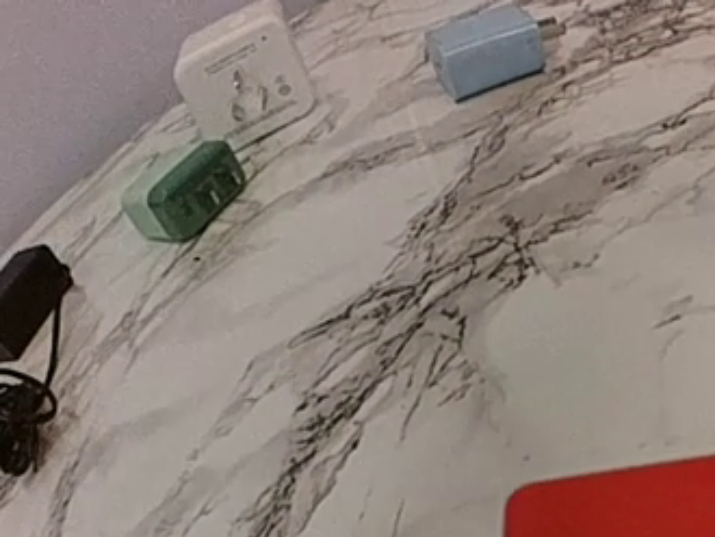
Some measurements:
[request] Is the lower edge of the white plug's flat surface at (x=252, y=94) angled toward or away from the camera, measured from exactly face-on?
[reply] Away
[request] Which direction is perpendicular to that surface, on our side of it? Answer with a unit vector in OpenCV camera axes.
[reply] (0.17, 0.47, -0.87)
